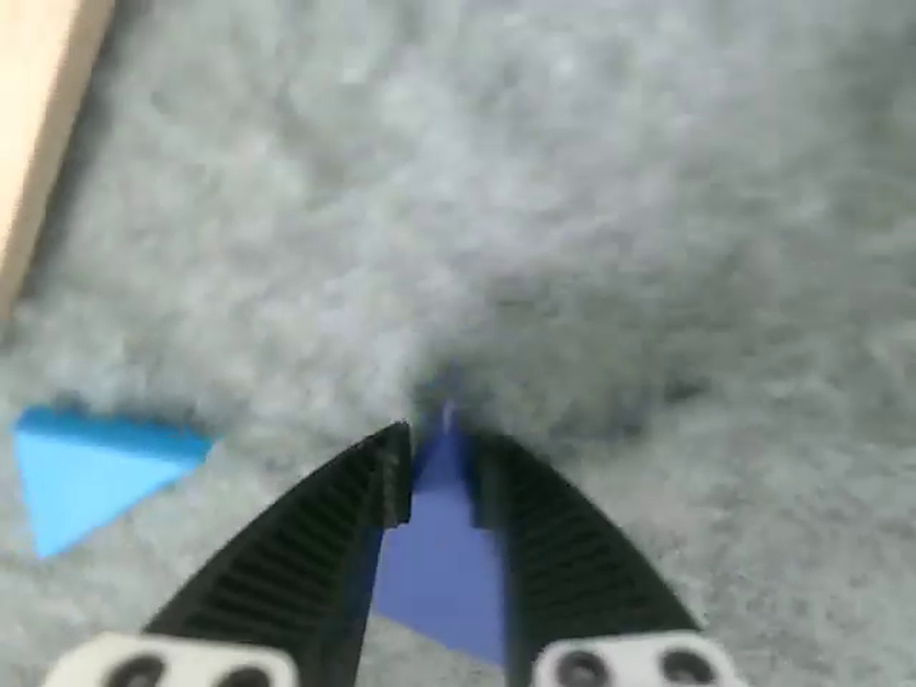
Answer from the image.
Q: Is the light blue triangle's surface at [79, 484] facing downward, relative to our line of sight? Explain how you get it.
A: Normal (right, down, forward): [-0.05, 0.48, -0.87]
Result: yes
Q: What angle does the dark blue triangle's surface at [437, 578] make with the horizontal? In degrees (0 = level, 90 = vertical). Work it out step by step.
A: Normal (right, down, forward): [-0.11, 0.48, -0.87]
Up: [-0.06, 0.47, -0.88]
Result: 3°
